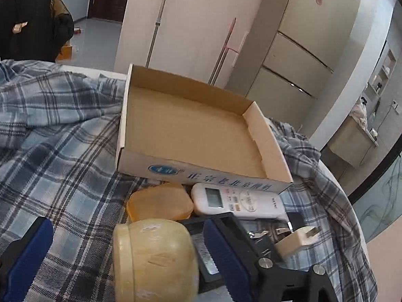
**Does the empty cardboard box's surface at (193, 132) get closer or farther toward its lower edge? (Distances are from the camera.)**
closer

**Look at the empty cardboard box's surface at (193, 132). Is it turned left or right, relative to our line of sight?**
right

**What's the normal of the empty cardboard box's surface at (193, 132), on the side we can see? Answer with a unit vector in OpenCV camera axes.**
(0.44, -0.63, -0.64)

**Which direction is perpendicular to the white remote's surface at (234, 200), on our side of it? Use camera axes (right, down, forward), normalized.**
(0.42, -0.66, -0.62)

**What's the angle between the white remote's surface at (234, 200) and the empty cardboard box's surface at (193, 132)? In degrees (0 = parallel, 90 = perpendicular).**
2°

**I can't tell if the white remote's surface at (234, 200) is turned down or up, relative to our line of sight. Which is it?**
up

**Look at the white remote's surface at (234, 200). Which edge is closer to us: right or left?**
left

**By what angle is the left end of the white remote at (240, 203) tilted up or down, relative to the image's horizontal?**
up by 8°

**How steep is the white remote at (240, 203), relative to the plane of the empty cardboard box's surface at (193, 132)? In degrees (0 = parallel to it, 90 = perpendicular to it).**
1°

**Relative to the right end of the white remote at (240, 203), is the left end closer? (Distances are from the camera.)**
yes

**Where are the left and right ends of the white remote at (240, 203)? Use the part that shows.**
(190, 195) and (290, 210)

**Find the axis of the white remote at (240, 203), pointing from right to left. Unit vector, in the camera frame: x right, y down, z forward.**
(-0.89, -0.21, -0.39)

